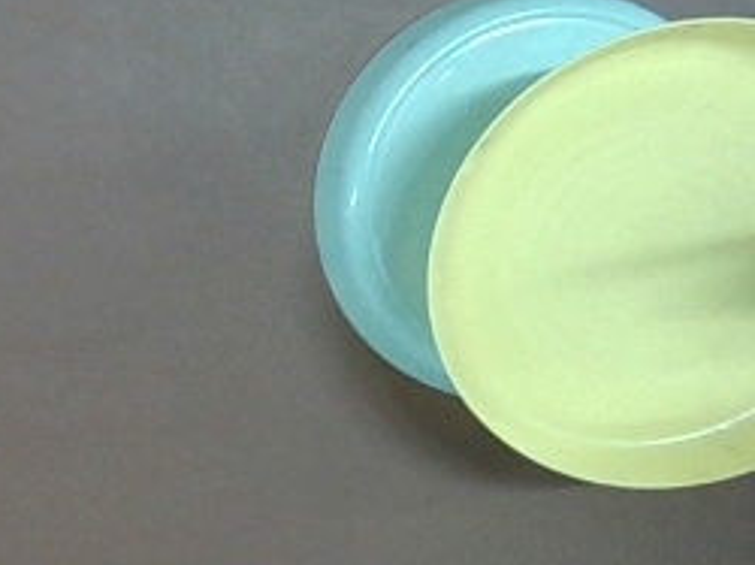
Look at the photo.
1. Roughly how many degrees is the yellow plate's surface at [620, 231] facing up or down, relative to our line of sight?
down by 14°
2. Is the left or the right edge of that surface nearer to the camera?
left
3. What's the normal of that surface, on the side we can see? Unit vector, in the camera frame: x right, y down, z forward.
x=0.39, y=0.24, z=-0.89
